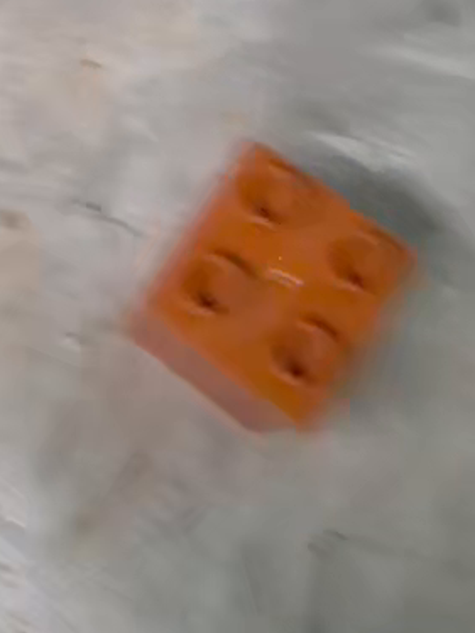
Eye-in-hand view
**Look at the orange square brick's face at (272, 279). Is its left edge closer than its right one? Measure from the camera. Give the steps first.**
Normal (right, down, forward): [0.19, -0.11, -0.98]
Result: yes

